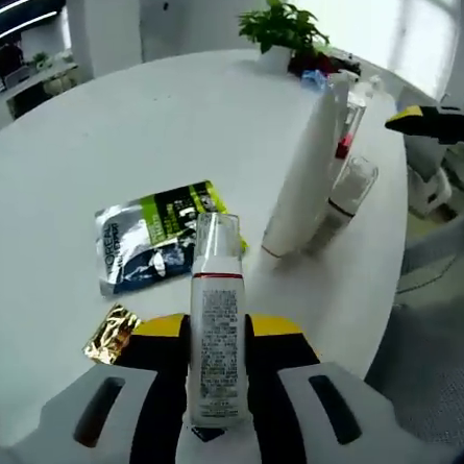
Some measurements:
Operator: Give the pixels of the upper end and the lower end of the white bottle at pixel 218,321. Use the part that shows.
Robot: 216,212 and 218,427
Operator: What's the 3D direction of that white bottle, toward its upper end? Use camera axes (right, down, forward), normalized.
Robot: (-0.06, -0.82, 0.57)
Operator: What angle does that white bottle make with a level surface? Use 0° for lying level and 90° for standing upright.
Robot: 1°.
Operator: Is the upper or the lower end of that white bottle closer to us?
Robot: Lower.
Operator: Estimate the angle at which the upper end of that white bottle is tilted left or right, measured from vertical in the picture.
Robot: 0°.
